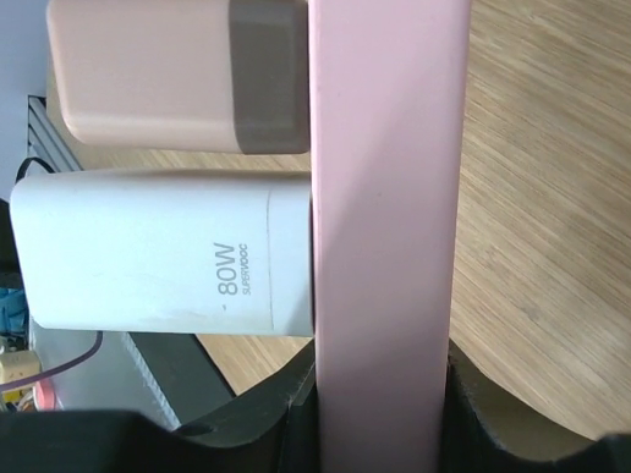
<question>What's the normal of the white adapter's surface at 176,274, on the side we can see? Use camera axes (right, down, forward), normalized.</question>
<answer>(-0.07, 0.17, -0.98)</answer>
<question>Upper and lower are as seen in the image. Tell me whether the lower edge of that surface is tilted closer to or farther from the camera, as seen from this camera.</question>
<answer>farther</answer>
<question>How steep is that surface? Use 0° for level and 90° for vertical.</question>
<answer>46 deg</answer>
